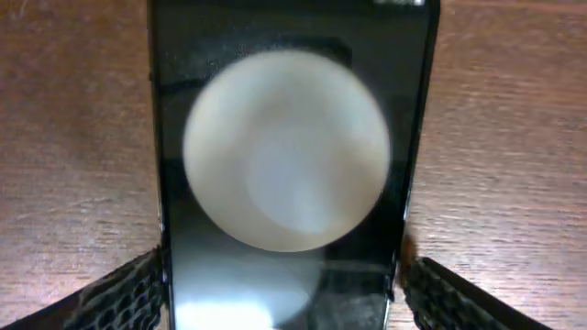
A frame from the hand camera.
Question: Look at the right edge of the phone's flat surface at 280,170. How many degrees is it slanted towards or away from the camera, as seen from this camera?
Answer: towards by 2°

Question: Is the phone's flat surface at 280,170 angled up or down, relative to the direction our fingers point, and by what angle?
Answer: up by 12°

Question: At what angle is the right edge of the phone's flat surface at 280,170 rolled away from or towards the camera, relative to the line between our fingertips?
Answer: 0°

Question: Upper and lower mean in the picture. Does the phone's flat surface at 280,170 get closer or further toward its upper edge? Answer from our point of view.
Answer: closer

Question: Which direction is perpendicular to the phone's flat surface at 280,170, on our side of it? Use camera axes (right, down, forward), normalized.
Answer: [0.00, 0.24, -0.97]

